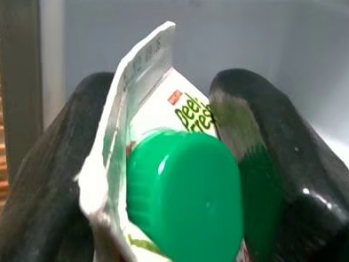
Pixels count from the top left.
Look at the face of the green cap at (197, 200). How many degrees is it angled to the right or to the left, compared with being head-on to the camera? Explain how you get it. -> Normal (right, down, forward): (0.51, -0.08, -0.86)
Result: right by 34°
